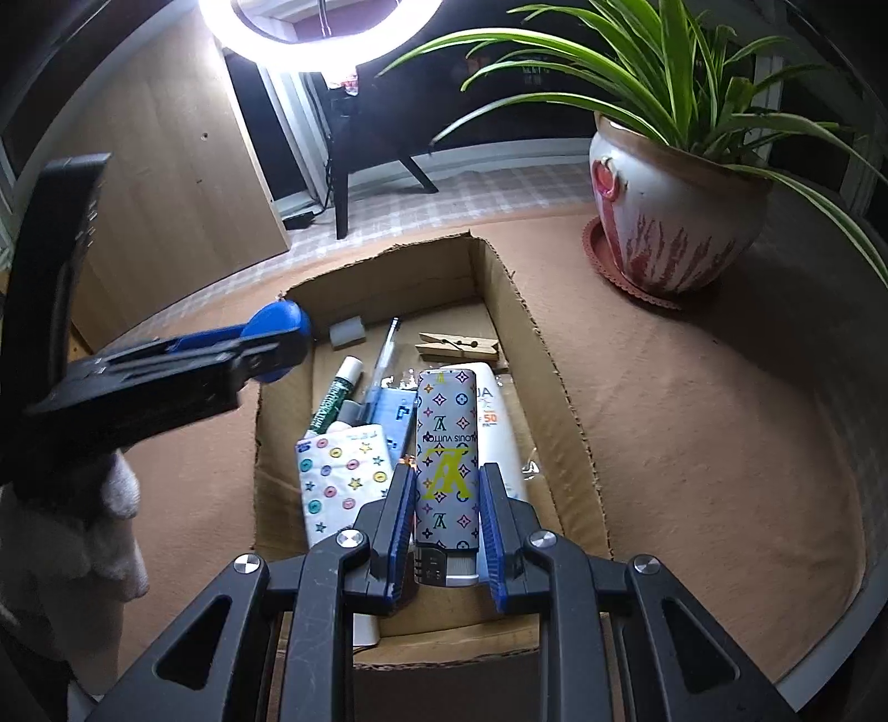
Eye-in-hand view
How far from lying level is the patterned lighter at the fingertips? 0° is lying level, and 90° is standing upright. 9°
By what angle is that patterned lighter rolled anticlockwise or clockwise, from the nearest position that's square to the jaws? clockwise by 1°
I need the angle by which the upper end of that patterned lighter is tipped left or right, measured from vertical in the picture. right by 1°
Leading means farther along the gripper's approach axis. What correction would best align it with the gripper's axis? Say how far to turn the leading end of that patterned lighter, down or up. turn it down by 53°
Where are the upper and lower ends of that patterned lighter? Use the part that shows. (449, 369) and (445, 586)
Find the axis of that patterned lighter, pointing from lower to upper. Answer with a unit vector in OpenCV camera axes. (0.02, -0.90, 0.44)
